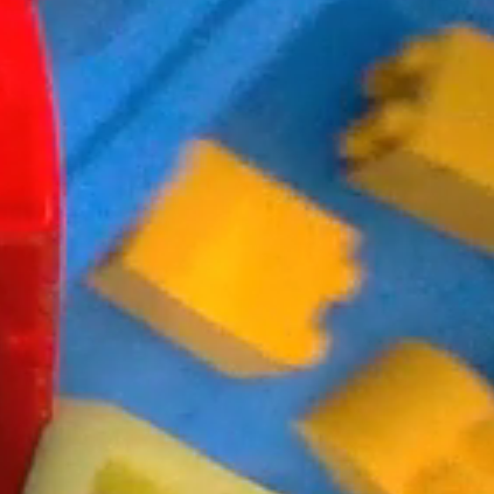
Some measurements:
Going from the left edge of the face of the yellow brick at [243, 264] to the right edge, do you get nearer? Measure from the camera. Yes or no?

No

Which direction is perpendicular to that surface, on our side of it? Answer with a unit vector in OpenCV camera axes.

[0.34, -0.13, -0.93]

